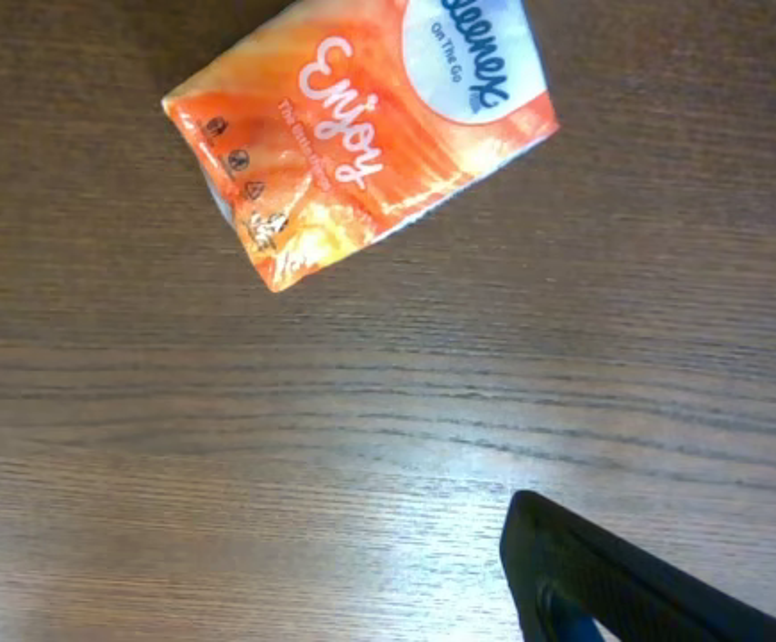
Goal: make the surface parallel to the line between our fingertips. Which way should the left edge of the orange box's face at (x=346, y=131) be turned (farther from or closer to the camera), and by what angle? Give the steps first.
Normal (right, down, forward): x=0.40, y=0.44, z=-0.80
Line between the fingertips: x=0.96, y=0.01, z=0.28
Result: turn it 10° farther from the camera

